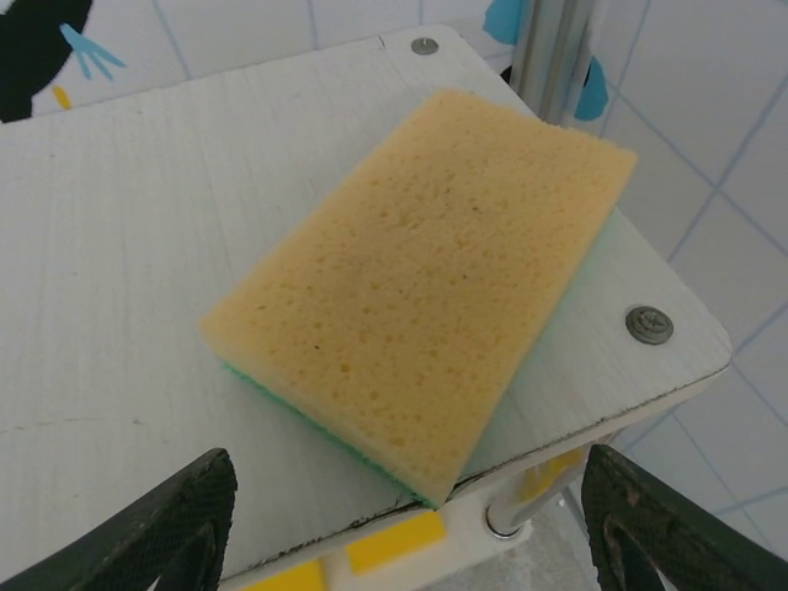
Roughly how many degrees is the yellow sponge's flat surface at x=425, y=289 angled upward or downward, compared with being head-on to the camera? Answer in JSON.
{"direction": "up", "degrees": 35}
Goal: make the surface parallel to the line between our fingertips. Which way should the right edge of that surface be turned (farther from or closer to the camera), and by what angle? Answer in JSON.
{"turn": "none", "degrees": 0}
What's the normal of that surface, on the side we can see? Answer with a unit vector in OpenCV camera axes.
(-0.03, -0.56, -0.83)
